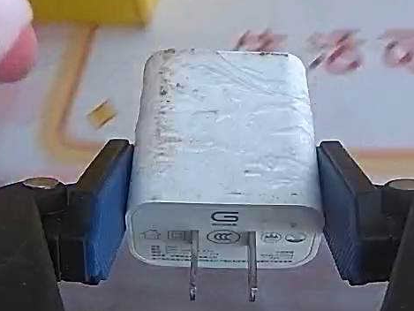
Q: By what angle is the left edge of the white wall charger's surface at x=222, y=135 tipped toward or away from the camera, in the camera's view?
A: 3 degrees toward
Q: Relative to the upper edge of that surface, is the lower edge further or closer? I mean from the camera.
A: closer
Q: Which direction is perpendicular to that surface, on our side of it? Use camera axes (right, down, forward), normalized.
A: x=0.02, y=-0.61, z=-0.79
